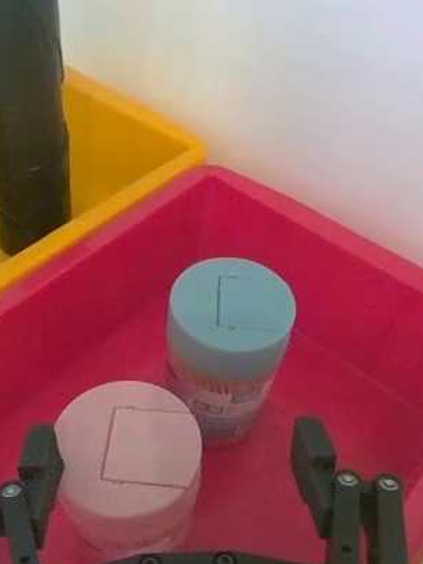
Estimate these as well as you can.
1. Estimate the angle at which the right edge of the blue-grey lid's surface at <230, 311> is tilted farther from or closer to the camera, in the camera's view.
Farther from the camera by 8°.
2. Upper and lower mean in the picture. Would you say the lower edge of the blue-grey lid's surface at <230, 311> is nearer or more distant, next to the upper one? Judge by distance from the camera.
Nearer.
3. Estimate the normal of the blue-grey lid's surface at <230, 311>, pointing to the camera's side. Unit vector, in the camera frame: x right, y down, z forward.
(0.09, -0.58, -0.81)
